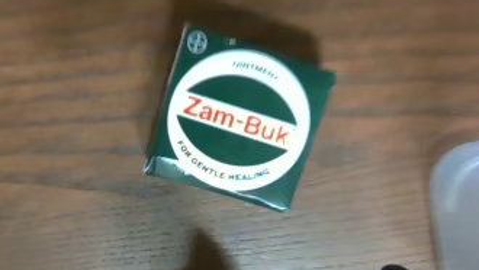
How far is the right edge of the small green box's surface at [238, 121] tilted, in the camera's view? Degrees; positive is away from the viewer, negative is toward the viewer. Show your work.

Normal (right, down, forward): [0.08, 0.02, -1.00]
Result: 5

